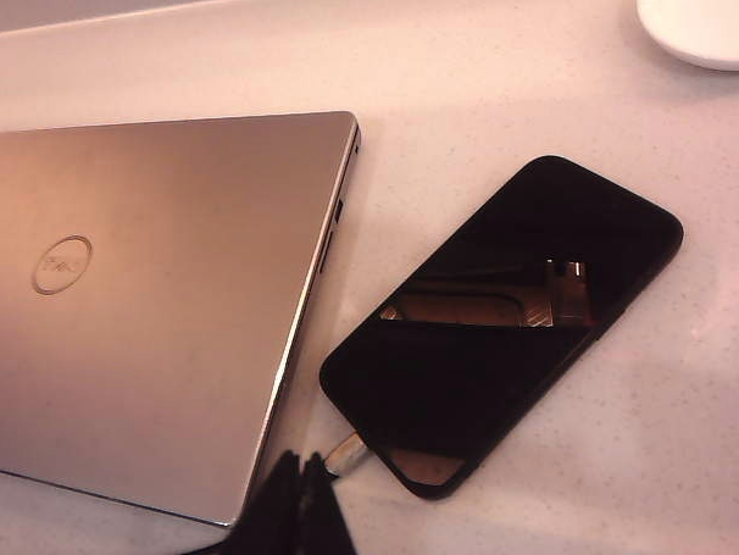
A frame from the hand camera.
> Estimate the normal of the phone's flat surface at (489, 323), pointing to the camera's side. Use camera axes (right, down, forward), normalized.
x=-0.28, y=-0.48, z=-0.83
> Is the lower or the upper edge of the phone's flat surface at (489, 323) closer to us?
The lower edge.
